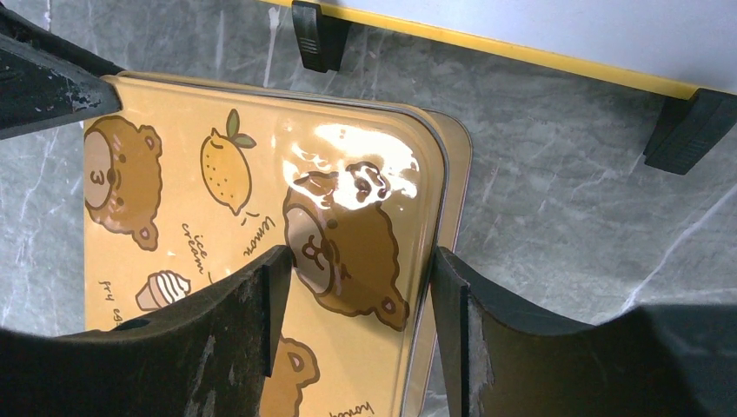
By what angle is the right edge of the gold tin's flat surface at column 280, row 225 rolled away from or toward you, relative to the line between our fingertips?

Toward by 24°

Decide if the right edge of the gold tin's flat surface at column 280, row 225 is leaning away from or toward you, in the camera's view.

Toward

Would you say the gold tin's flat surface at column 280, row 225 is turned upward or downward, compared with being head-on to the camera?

Down

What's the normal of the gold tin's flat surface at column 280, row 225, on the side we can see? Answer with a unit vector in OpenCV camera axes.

[-0.43, 0.21, -0.88]

